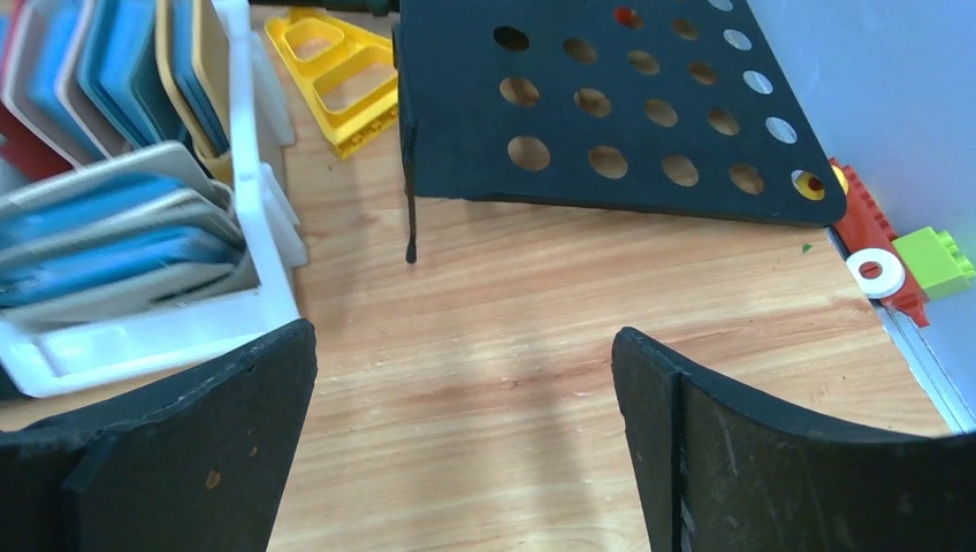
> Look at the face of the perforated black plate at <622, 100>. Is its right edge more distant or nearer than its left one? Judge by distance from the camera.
More distant.
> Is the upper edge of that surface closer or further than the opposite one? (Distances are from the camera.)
Further.
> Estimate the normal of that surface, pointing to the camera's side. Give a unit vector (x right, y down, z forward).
(0.27, -0.44, -0.86)
